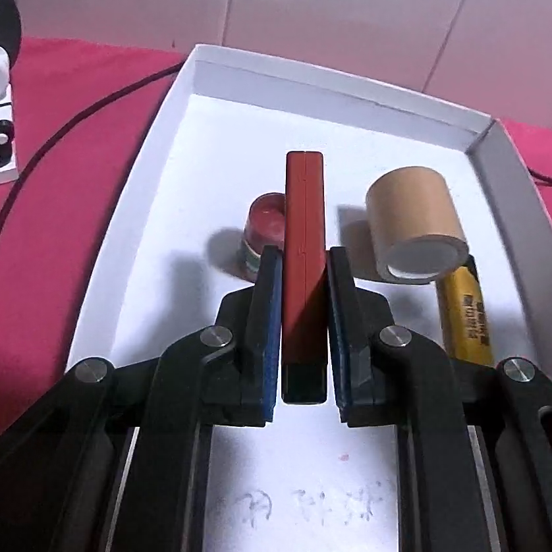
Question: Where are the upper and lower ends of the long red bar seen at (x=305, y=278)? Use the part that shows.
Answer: (x=306, y=151) and (x=304, y=403)

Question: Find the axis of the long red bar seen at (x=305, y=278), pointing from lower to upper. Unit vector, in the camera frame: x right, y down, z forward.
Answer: [0.04, -0.95, 0.31]

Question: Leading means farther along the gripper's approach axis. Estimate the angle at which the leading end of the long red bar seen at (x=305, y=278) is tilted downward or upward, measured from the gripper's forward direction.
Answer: upward by 40 degrees

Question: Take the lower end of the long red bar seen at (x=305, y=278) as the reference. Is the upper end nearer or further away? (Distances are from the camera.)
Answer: further away

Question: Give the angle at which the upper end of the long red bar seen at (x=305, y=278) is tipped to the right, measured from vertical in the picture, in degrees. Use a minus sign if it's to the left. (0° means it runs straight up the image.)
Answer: 0

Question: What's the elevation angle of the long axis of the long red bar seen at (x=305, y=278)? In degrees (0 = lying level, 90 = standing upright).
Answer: 12 degrees

